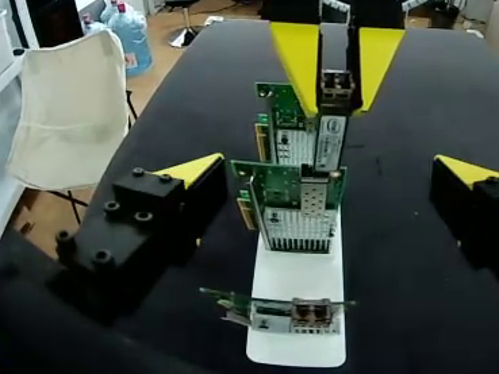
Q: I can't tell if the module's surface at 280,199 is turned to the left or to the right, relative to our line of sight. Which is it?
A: To the left
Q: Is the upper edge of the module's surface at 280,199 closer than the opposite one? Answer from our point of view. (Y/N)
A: Y
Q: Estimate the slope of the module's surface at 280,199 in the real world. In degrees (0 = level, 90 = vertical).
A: 84°
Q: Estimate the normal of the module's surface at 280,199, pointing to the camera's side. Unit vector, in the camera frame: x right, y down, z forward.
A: (-0.18, 0.78, -0.60)
